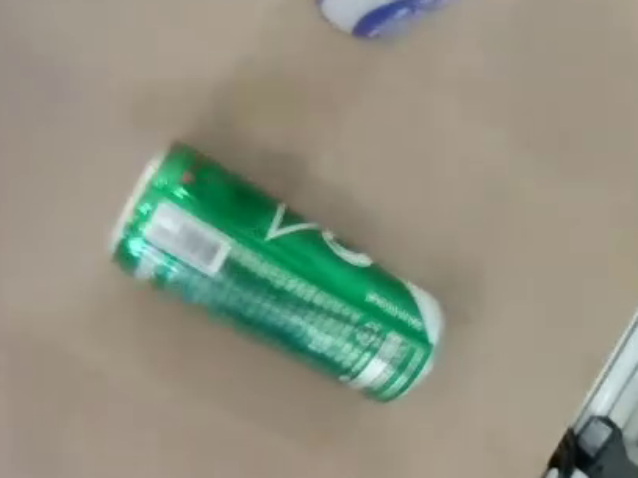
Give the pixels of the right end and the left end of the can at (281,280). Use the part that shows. (432,365) and (132,191)
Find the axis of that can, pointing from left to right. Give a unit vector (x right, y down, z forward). x=0.83, y=0.51, z=0.22
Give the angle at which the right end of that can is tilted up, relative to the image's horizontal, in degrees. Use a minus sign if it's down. -30
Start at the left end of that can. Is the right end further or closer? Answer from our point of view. Further
